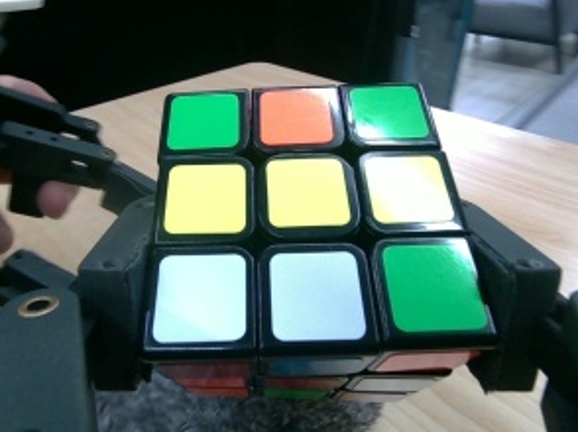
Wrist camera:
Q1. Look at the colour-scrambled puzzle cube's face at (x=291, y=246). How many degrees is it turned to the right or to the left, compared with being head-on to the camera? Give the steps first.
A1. Normal (right, down, forward): x=0.01, y=-0.44, z=-0.90
Result: 1° right.

